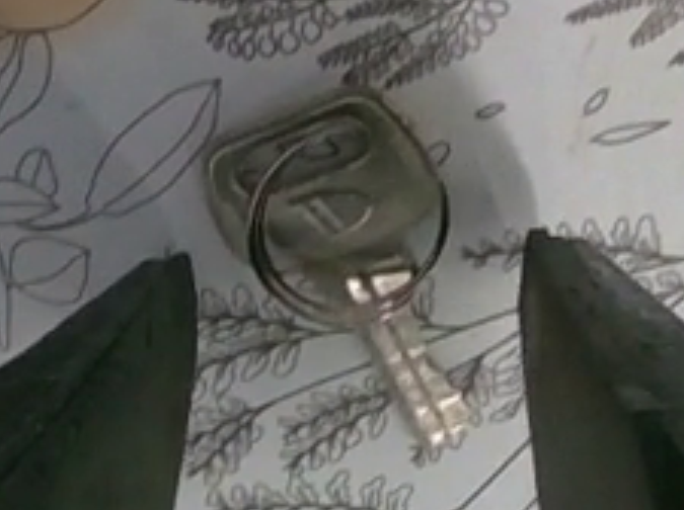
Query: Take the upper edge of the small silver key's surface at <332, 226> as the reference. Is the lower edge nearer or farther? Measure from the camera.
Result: farther
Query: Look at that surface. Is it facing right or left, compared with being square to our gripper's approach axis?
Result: right
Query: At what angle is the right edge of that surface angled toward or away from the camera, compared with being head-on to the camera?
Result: away by 10°
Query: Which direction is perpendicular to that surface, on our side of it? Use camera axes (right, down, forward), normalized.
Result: (0.15, 0.52, -0.84)
